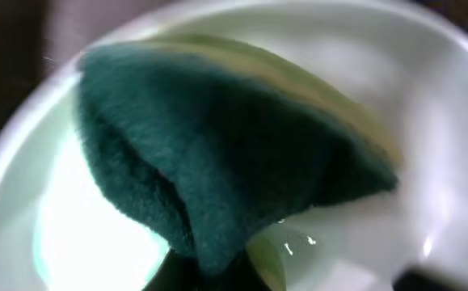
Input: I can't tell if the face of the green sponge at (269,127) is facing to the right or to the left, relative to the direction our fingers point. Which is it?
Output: to the right
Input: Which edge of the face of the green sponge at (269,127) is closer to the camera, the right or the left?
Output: the left edge
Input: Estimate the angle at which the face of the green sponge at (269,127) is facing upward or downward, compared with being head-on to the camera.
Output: downward by 18°
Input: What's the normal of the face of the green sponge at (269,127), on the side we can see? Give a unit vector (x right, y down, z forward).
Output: [0.24, 0.34, -0.91]
